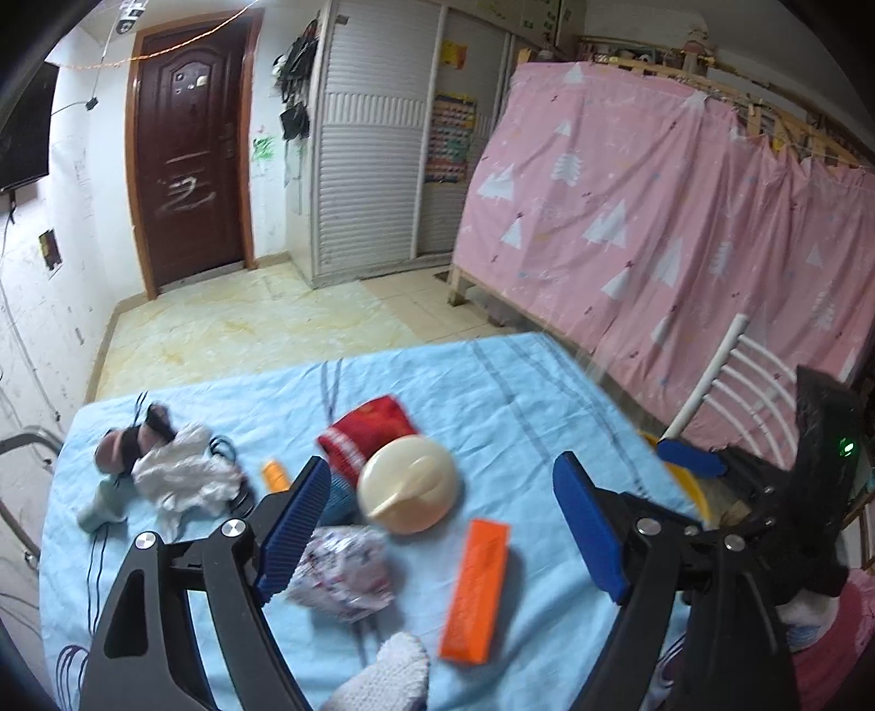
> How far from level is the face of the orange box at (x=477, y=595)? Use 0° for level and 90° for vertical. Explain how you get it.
Normal (right, down, forward): [0.07, -0.83, -0.55]
Up: [0.12, -0.80, -0.59]
Result: 4 degrees
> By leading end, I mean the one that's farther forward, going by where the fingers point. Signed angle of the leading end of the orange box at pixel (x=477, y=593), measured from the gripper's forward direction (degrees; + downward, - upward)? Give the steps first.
Ends: upper (x=491, y=520); lower (x=461, y=664)
Axis, lower to upper (right, down, forward): [0.24, -0.52, 0.82]
Fingers: [0.00, -0.21, 0.98]
Result: -20
